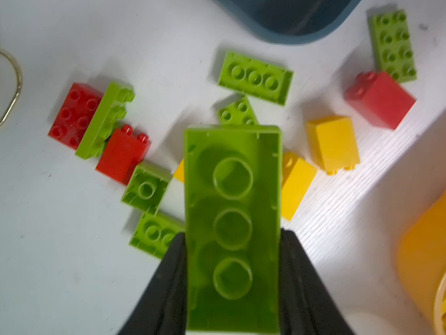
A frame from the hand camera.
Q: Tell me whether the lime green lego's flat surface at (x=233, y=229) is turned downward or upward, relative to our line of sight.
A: down
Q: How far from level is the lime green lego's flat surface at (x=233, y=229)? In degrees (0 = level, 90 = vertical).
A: 6°
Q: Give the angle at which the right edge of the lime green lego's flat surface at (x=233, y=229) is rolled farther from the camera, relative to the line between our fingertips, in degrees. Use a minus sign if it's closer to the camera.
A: -3
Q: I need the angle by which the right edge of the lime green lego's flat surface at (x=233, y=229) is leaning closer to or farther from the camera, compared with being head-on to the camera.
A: 3° closer
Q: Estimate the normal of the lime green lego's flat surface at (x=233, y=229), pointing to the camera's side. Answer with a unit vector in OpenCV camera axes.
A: [-0.09, 0.30, -0.95]
